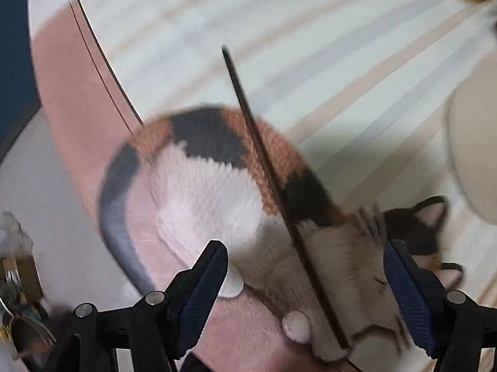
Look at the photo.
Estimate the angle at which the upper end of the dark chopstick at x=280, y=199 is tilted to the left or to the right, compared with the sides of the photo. Left by 22°
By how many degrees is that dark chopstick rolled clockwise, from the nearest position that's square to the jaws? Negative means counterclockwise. -24
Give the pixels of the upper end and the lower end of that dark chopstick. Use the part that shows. x=223, y=45 and x=346, y=349
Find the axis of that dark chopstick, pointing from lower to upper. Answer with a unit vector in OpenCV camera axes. (-0.36, -0.93, 0.10)
